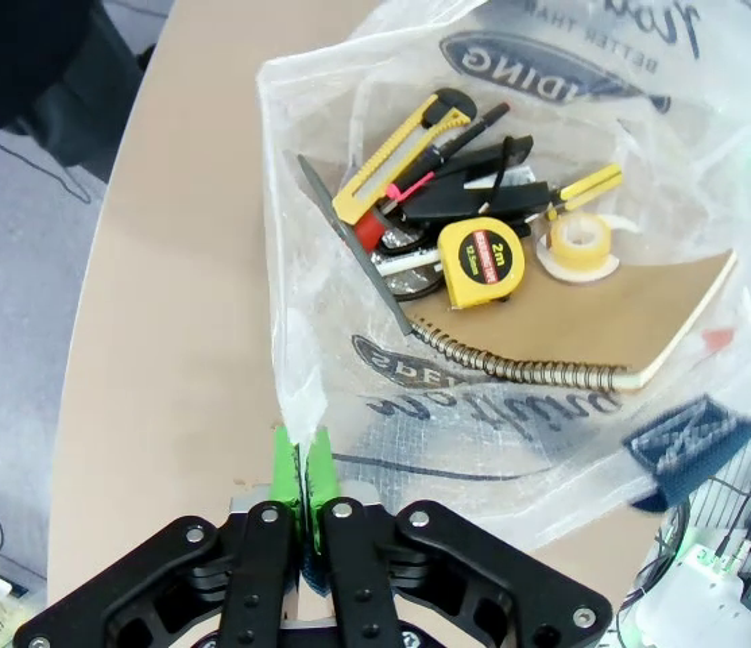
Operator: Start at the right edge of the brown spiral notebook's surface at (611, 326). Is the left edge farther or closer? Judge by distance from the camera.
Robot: Farther.
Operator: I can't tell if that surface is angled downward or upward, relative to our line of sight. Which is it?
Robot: Up.
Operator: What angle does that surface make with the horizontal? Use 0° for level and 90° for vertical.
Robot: 84 deg.
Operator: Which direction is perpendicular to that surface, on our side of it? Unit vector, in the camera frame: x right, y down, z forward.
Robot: (-0.45, -0.87, -0.20)
